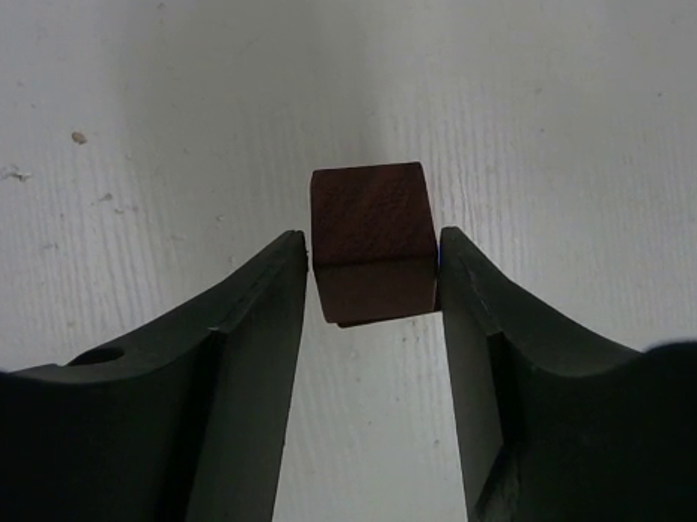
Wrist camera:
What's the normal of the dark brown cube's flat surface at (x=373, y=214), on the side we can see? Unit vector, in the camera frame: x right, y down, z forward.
[-0.03, -0.35, -0.93]
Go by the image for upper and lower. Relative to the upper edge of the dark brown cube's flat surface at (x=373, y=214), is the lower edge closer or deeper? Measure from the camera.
closer
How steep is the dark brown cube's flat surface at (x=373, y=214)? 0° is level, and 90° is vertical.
34°
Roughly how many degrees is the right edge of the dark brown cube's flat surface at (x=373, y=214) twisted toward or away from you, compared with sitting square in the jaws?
away by 3°
